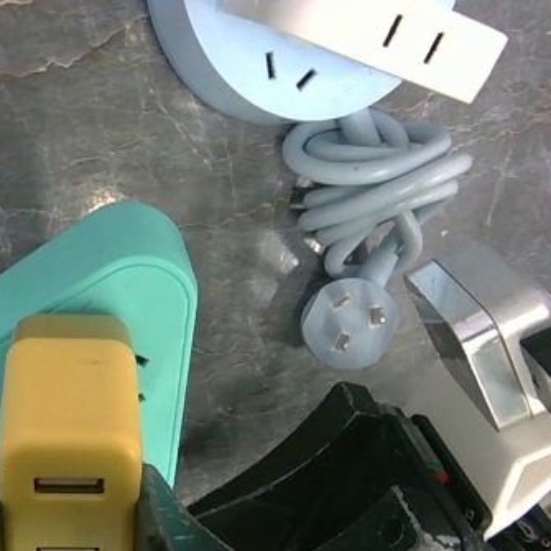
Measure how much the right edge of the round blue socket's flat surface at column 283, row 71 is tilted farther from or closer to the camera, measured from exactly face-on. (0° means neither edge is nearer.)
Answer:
farther from the camera by 28 degrees
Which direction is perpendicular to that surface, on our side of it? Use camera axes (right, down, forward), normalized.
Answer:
[0.46, 0.26, -0.85]
